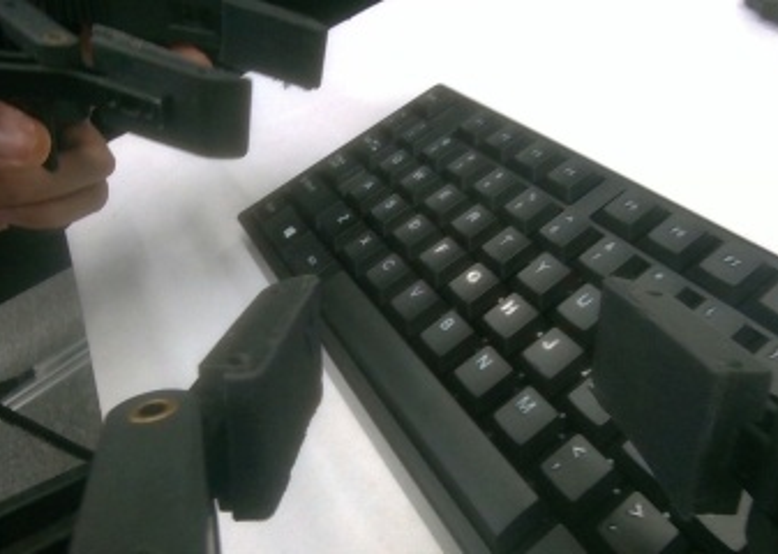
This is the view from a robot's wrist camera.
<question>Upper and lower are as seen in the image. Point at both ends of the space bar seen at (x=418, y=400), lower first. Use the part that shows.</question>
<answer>(x=522, y=536) and (x=325, y=278)</answer>
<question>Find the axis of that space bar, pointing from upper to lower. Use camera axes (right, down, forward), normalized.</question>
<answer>(0.50, 0.54, -0.68)</answer>
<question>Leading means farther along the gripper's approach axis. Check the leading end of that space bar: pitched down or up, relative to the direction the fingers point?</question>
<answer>Up.</answer>
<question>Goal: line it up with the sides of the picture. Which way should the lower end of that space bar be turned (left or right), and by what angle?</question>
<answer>Turn it left by 37 degrees.</answer>
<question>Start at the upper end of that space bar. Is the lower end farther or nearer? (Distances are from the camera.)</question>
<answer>Nearer.</answer>
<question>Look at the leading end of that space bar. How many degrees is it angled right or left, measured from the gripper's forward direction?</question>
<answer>Left by 34 degrees.</answer>
